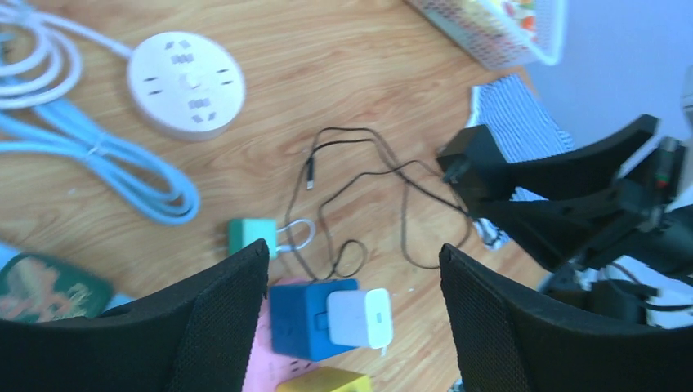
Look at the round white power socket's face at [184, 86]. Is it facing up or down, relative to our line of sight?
Up.

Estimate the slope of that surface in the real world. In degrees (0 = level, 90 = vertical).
0°.

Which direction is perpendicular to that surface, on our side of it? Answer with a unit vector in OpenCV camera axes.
(0.48, -0.19, -0.85)

